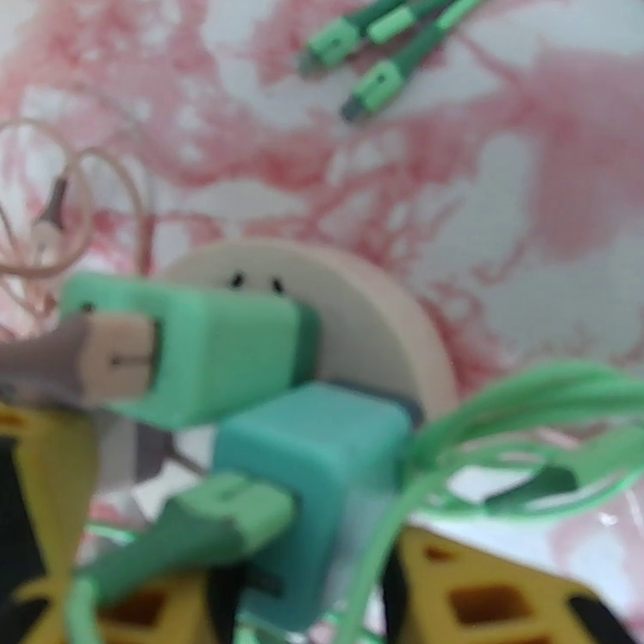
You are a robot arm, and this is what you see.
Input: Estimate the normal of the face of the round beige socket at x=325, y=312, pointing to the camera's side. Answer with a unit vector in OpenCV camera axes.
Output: [-0.41, 0.04, -0.91]
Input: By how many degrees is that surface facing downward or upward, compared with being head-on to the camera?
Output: downward by 2°
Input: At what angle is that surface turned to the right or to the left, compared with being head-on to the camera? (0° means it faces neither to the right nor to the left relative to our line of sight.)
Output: to the left by 24°
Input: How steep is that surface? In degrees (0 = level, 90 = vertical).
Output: 3°
